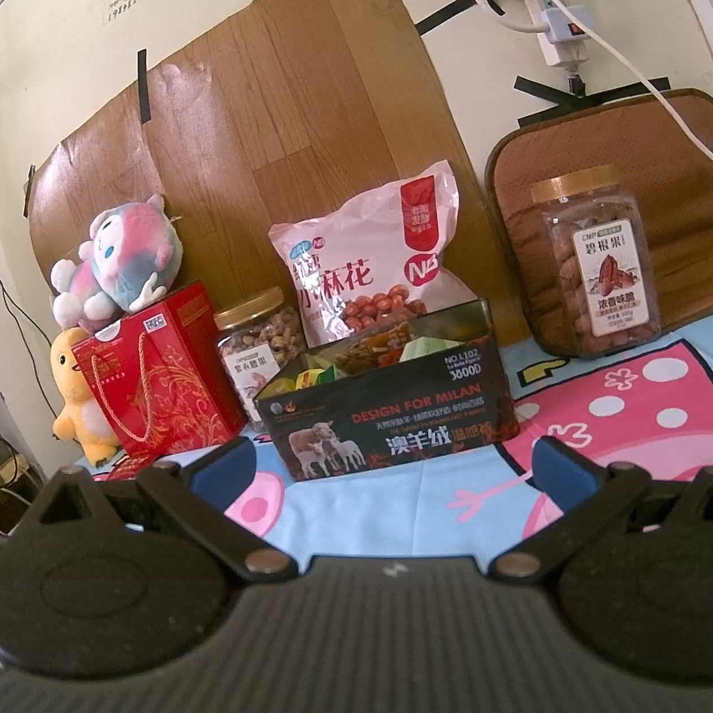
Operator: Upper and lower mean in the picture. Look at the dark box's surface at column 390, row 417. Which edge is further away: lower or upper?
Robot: The lower edge
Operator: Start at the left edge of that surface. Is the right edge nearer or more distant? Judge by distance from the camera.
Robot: Nearer
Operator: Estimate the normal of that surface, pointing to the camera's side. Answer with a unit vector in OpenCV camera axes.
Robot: [-0.24, 0.36, -0.90]
